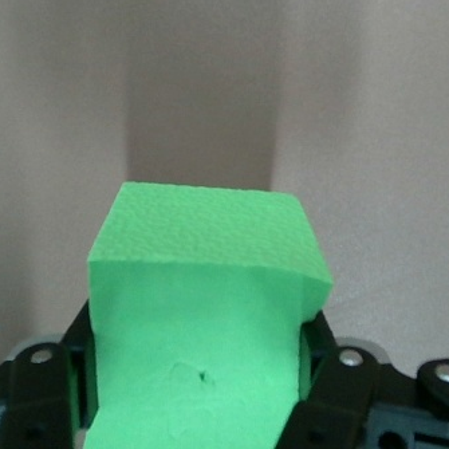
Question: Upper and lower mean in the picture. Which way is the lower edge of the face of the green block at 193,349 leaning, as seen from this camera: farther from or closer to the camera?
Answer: farther

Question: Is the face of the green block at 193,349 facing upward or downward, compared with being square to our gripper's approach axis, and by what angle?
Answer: down by 7°

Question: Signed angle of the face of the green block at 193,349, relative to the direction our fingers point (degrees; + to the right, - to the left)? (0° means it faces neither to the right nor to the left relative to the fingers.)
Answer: 2

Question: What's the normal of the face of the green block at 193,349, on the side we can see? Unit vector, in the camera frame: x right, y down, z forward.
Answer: x=0.02, y=0.37, z=-0.93

